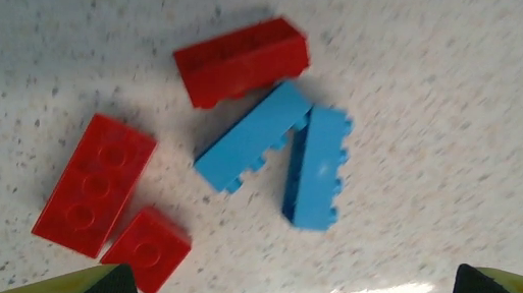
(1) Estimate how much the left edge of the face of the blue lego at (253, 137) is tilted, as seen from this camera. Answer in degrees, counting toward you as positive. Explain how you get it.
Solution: Normal (right, down, forward): [0.14, 0.05, -0.99]
Result: 7
